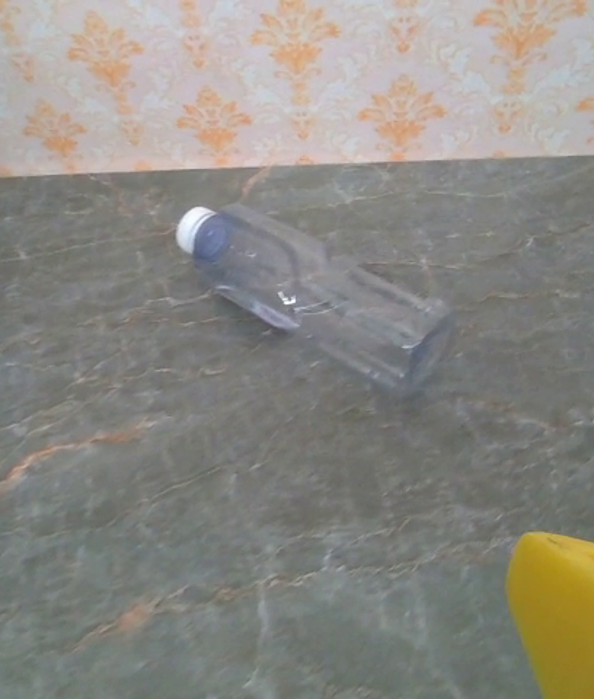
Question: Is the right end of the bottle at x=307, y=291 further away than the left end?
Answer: no

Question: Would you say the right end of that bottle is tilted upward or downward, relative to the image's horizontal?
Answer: down

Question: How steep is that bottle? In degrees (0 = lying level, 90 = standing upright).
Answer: 3°

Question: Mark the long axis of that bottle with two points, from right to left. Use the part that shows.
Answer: x=436, y=366 and x=182, y=219

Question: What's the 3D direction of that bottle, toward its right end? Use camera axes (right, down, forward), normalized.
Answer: x=0.77, y=0.50, z=-0.40

